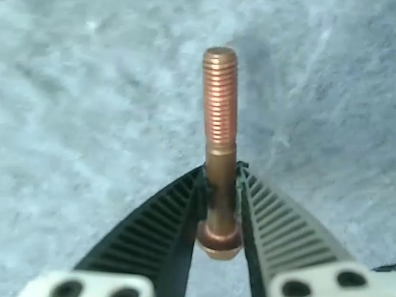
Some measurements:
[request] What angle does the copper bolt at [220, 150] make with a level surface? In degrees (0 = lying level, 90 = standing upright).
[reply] 12 degrees
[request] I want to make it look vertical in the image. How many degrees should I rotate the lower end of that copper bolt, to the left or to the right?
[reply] turn it 1 degree left
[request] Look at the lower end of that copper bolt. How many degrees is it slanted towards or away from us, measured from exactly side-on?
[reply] 36 degrees away
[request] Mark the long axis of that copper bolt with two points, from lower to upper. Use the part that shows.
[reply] [222, 259] and [218, 47]
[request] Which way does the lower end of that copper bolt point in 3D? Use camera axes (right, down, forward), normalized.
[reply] [0.05, 0.85, 0.53]
